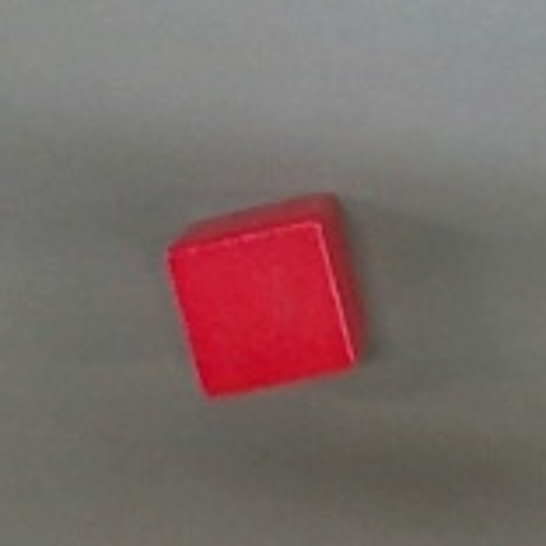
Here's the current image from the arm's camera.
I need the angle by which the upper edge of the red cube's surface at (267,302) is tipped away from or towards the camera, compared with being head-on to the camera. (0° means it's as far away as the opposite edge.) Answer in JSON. {"direction": "towards", "degrees": 12}
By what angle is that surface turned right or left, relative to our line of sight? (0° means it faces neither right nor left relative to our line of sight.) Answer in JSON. {"direction": "left", "degrees": 9}
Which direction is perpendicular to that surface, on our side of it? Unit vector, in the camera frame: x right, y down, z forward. (-0.15, 0.19, -0.97)
